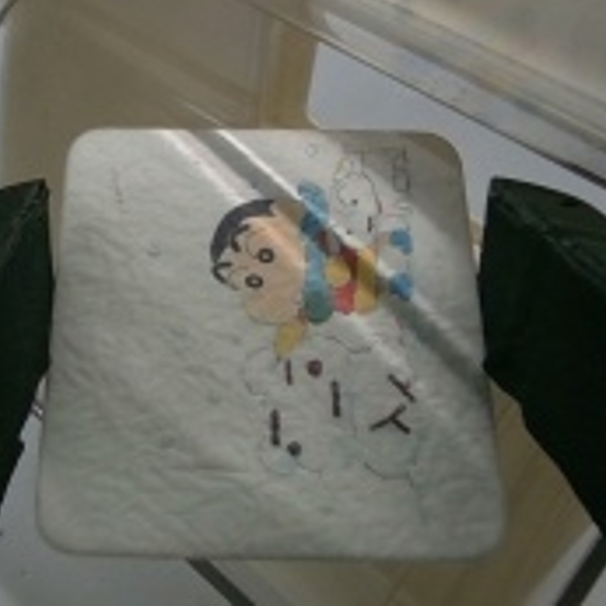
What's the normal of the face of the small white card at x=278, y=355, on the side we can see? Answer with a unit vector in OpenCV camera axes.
(0.09, -0.24, -0.97)
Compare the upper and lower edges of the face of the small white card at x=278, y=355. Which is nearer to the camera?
The lower edge.
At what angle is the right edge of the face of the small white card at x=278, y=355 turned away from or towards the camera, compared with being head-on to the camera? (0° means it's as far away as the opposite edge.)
Away from the camera by 3°.
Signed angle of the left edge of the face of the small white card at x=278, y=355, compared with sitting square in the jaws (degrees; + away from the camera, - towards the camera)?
3
